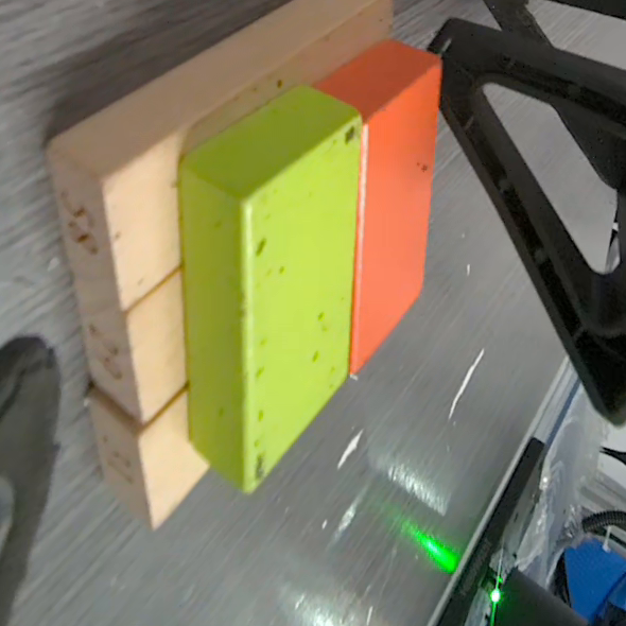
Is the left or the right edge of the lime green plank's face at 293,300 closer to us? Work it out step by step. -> Normal (right, down, forward): x=0.77, y=0.46, z=-0.45
Result: left
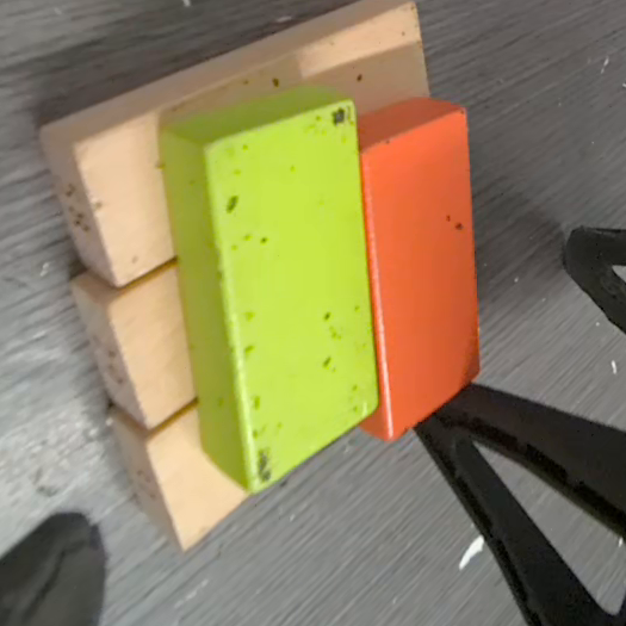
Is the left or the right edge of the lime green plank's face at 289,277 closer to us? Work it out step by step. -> Normal (right, down, forward): x=0.61, y=0.32, z=-0.72
Result: left
